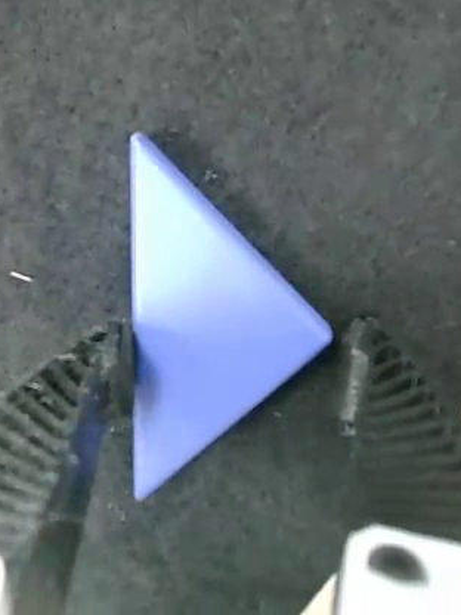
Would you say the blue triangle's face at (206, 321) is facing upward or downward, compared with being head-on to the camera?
down

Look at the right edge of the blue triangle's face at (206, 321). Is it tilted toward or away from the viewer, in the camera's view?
toward

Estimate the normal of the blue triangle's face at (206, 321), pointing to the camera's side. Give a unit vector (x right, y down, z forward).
[-0.10, 0.27, -0.96]

